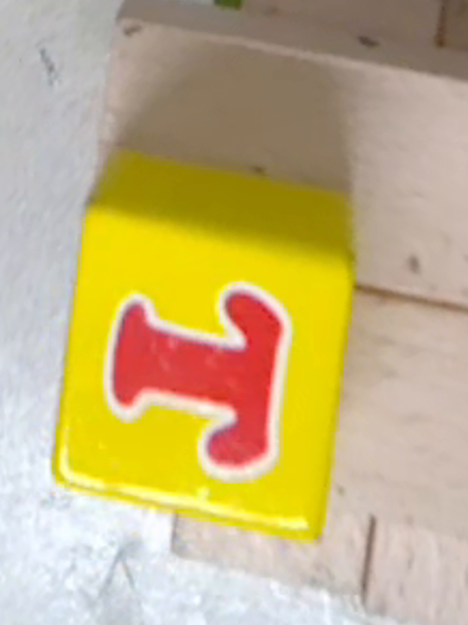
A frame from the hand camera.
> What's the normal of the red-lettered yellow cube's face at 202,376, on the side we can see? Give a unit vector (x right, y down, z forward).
(-0.08, 0.37, -0.92)
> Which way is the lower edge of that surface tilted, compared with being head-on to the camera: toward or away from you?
Away
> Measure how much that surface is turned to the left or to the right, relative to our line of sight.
6° left
